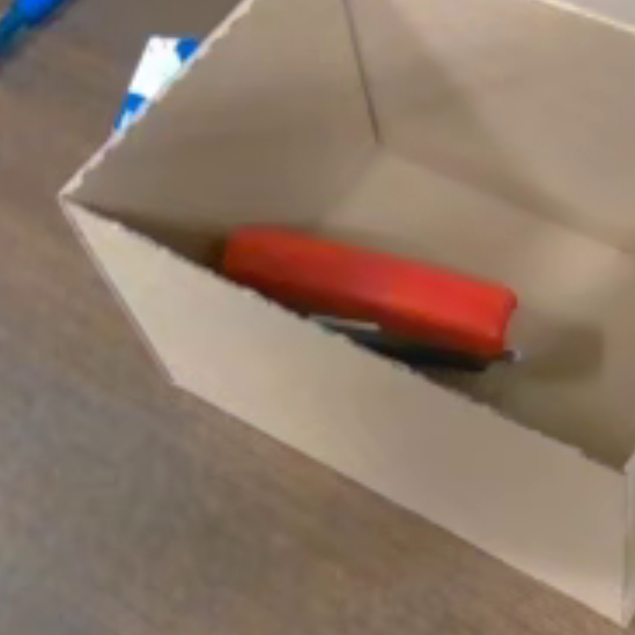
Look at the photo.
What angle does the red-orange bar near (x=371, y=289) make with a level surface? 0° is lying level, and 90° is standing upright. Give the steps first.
Ends: right (x=515, y=330); left (x=222, y=246)
Axis, left to right (right, down, forward): [0.92, 0.26, -0.28]
Up: [-0.23, -0.58, -0.78]
Result: 8°
